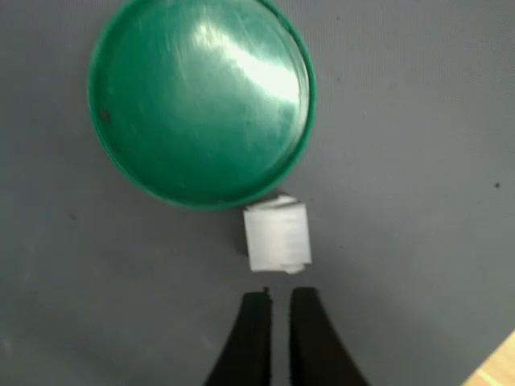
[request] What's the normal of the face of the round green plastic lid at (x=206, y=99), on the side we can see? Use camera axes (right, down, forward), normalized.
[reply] (-0.06, 0.16, -0.99)
